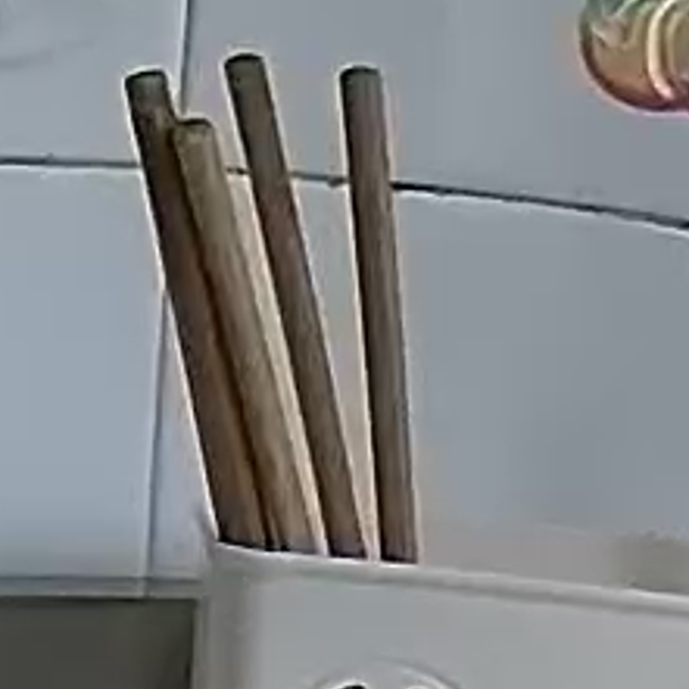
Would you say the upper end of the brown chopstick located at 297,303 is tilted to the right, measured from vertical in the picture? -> No.
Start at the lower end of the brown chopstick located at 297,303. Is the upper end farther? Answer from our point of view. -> No.
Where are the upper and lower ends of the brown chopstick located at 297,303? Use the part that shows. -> 243,51 and 348,558
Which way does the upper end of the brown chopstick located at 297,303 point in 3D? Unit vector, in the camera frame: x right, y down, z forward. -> (-0.16, -0.89, -0.43)
